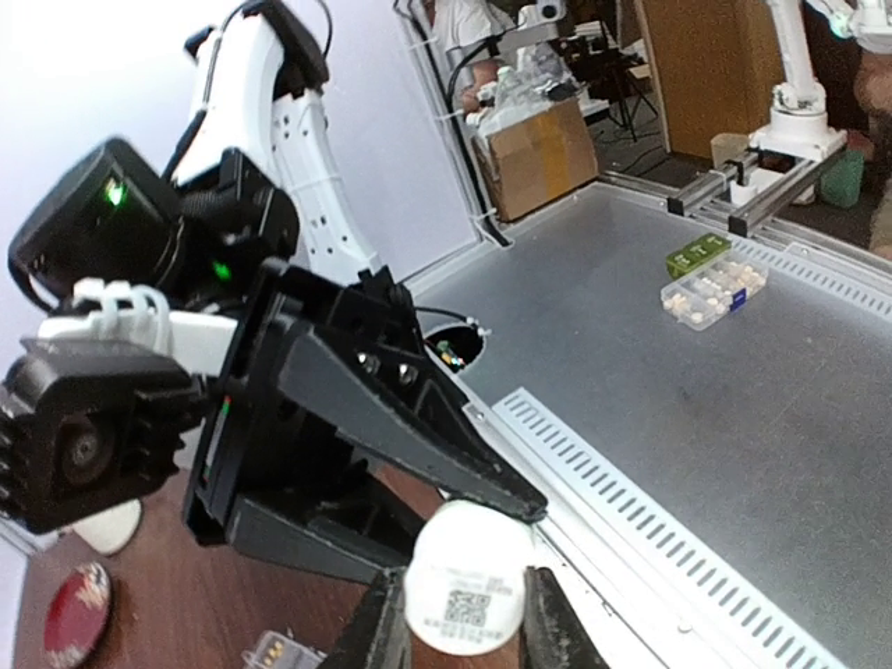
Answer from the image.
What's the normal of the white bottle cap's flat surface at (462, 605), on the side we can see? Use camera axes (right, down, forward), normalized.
[-0.05, -0.07, -1.00]
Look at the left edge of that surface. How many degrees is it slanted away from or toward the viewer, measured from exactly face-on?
1 deg away
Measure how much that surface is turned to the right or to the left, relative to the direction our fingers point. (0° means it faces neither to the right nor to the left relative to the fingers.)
1 deg left
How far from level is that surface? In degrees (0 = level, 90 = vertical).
51 deg
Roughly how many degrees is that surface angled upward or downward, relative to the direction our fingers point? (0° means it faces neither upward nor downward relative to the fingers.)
27 deg up
